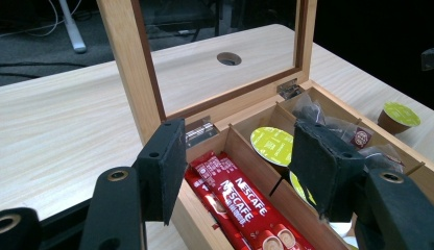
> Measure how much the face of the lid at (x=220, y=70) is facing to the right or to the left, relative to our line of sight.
Right by 37°.
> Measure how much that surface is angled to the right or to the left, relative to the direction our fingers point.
Right by 37°.
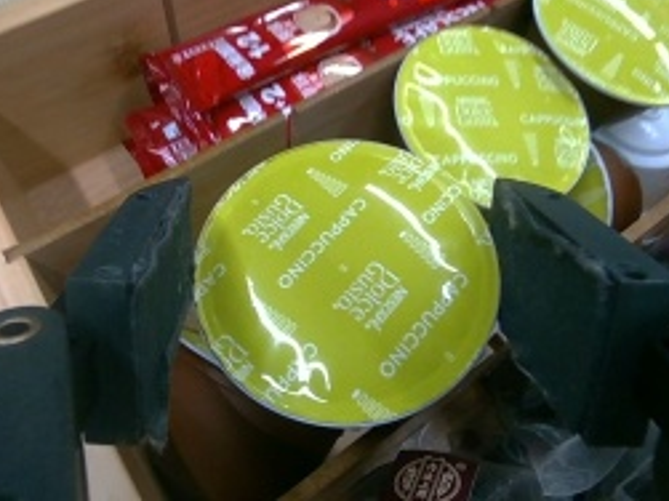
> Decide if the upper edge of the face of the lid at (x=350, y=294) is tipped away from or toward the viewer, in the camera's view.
Away.
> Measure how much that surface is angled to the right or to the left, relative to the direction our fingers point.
Left by 7°.
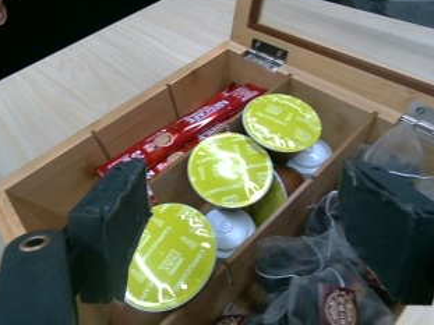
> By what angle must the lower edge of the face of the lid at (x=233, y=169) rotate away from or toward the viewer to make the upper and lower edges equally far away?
Turn it away from the viewer by 28°.
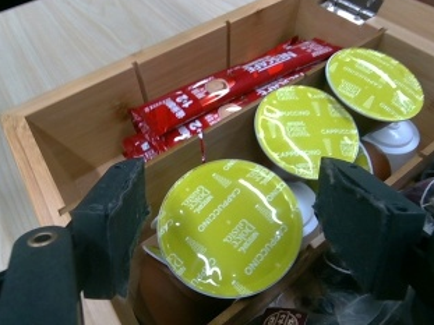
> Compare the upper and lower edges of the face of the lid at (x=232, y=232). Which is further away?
Upper.
